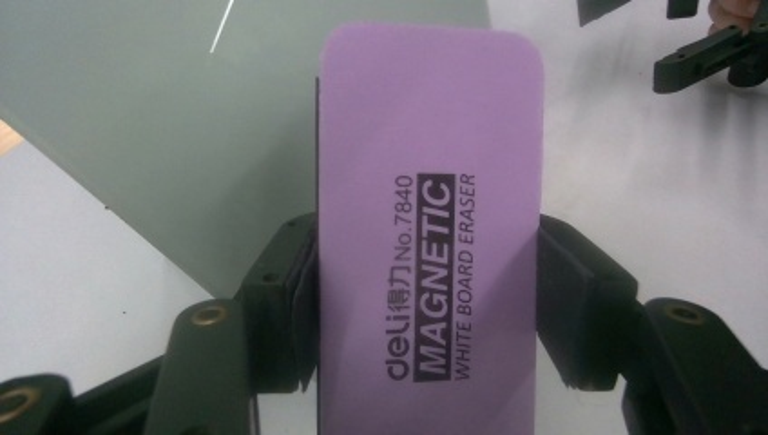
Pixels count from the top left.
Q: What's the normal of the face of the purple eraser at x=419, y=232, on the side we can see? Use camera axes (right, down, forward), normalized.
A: x=0.10, y=-0.01, z=-0.99
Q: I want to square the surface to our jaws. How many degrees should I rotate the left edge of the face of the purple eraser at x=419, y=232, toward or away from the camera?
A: turn it 6° away from the camera
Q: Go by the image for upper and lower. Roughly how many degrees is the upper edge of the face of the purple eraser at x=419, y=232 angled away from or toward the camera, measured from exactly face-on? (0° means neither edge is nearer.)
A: 2° toward the camera
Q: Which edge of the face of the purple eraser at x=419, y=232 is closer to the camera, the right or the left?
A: the left edge
